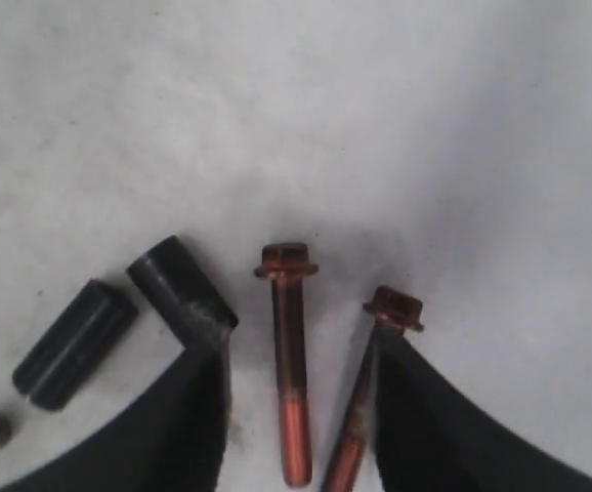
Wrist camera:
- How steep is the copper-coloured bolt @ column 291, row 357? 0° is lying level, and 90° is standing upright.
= 5°
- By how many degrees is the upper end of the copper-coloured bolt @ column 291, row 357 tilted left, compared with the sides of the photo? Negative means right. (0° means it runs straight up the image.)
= 4
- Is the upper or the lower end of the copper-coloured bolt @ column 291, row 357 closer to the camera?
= Upper
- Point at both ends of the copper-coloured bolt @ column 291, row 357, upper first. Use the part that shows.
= column 283, row 243 and column 299, row 487
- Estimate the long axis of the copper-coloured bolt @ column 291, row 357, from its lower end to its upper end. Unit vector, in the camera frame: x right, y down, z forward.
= (-0.06, -0.99, -0.08)
